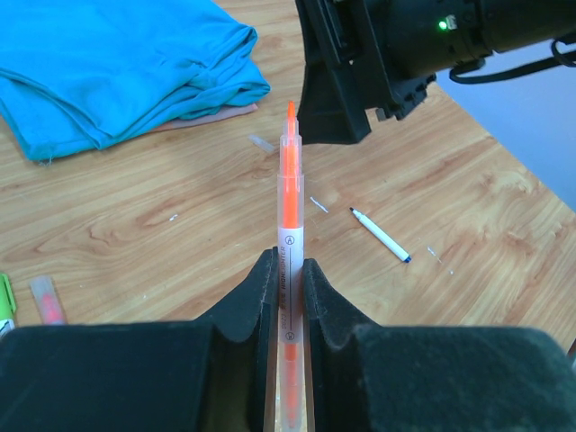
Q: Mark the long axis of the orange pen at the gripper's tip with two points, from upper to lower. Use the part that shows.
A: (290, 102) and (291, 430)
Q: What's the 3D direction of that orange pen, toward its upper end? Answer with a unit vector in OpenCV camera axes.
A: (0.00, -0.98, -0.18)
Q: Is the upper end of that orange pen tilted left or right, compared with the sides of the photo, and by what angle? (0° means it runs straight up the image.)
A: 0 degrees
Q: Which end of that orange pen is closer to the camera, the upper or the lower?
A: the upper end
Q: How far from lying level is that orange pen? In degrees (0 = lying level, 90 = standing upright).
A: 41 degrees
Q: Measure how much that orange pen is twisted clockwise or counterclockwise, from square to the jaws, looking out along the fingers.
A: 2 degrees counterclockwise
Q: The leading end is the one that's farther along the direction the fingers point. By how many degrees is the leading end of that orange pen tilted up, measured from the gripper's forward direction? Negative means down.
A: 51
